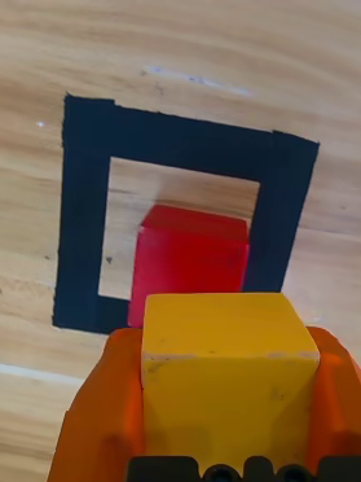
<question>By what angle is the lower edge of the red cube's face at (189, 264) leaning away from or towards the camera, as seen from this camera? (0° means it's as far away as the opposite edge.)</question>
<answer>away by 19°</answer>
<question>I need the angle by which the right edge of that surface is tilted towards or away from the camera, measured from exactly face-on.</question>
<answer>towards by 5°</answer>
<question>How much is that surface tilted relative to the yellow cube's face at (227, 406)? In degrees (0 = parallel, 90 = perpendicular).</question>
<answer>6°</answer>
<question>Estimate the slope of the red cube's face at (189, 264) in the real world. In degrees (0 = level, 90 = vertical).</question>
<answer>0°</answer>
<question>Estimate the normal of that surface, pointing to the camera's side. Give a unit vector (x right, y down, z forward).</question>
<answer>(-0.09, 0.28, -0.96)</answer>
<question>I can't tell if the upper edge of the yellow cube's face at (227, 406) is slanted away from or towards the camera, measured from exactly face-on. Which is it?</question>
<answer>towards</answer>
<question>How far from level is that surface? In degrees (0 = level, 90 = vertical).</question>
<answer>6°</answer>
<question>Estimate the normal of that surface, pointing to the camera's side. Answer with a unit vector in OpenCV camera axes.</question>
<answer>(0.00, 0.31, -0.95)</answer>
